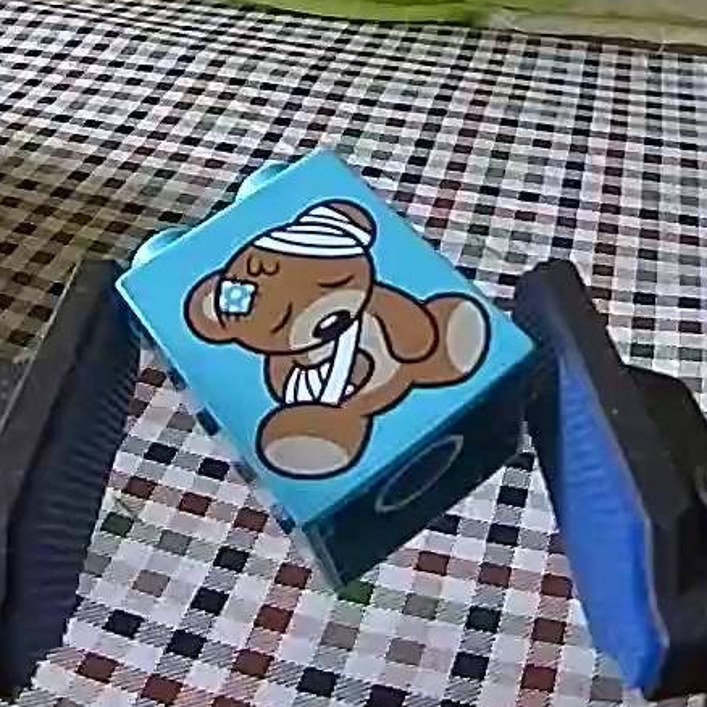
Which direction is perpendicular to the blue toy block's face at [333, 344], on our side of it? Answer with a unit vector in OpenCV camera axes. (-0.10, -0.46, -0.89)
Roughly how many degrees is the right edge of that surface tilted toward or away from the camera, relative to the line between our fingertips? toward the camera by 7 degrees
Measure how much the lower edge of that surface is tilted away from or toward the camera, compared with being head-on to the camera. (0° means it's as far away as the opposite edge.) toward the camera by 28 degrees
